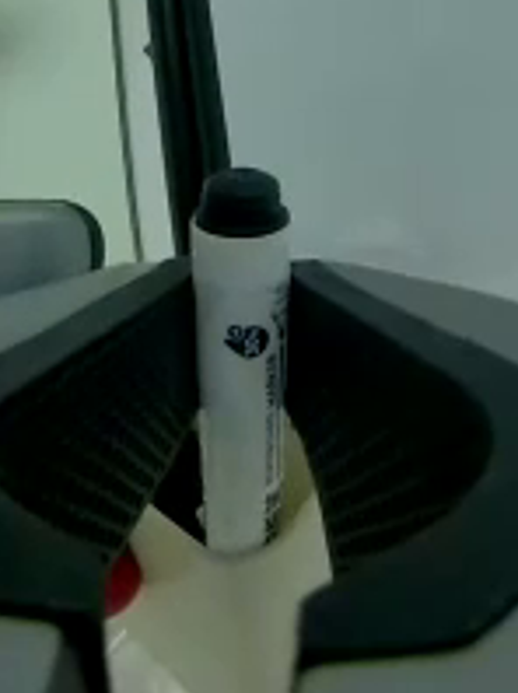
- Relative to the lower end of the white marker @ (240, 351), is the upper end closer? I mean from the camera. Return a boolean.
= True
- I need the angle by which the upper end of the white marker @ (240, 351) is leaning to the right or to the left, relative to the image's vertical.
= 0°.
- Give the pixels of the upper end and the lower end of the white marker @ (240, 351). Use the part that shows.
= (240, 169) and (241, 551)
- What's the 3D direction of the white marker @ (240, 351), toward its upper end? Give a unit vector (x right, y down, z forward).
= [0.01, -0.81, -0.59]
